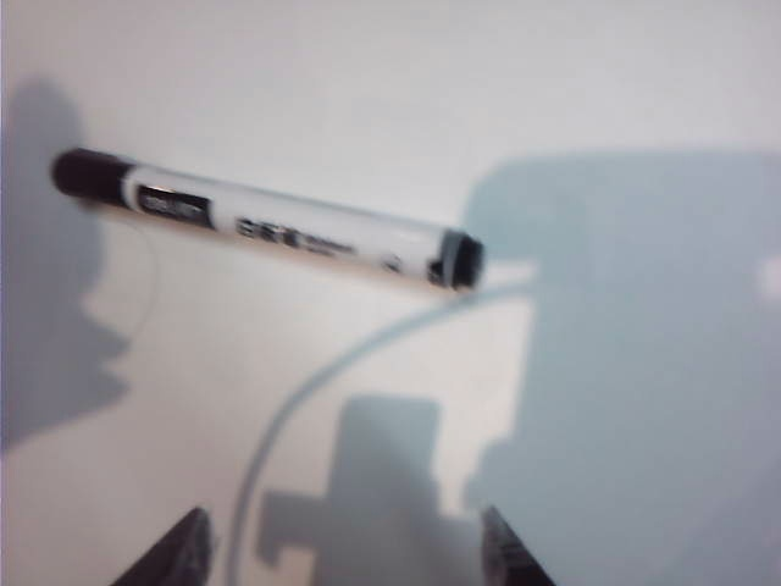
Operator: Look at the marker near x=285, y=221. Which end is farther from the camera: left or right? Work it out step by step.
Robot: Ends: right x=481, y=267; left x=52, y=166
Axis, left to right (right, down, forward): (0.92, 0.24, -0.31)
Result: Left.
